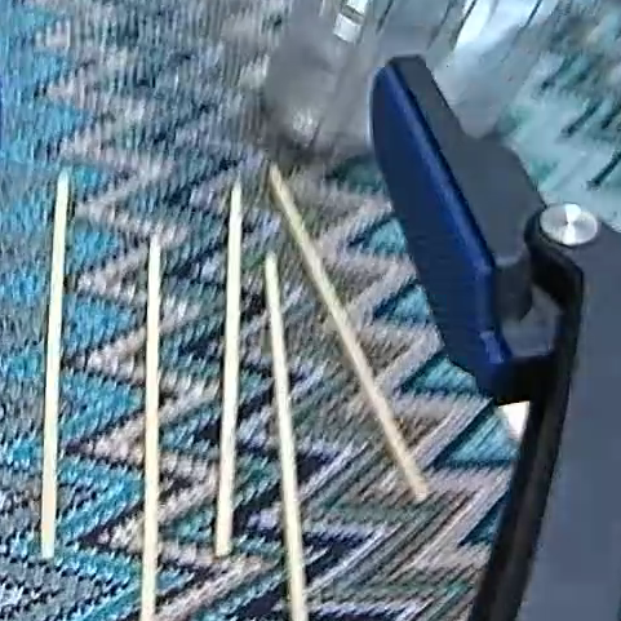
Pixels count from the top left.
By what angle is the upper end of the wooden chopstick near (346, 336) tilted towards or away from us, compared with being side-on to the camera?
18° away
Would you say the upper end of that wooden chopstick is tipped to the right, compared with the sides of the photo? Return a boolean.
False
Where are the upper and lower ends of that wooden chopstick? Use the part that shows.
(269, 166) and (422, 500)
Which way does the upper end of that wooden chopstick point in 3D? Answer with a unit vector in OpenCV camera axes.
(-0.37, -0.87, 0.33)
